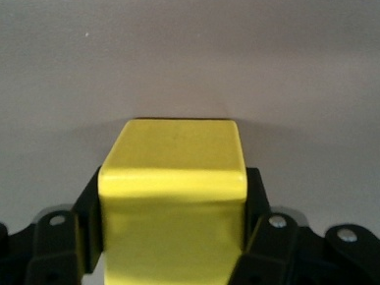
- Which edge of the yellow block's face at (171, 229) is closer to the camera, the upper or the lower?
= Upper
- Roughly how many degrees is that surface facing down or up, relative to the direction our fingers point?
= Down by 4 degrees
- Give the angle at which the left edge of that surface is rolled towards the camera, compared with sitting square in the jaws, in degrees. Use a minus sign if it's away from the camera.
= 0
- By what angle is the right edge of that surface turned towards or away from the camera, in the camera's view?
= Towards by 5 degrees
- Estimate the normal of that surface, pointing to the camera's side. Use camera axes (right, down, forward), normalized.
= x=-0.04, y=0.41, z=-0.91
